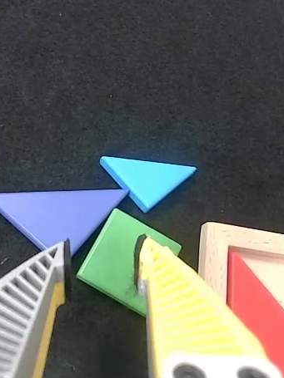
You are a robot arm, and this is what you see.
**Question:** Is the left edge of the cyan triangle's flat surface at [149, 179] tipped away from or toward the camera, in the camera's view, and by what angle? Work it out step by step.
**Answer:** Normal (right, down, forward): [0.17, -0.40, -0.90]
Result: toward by 12°

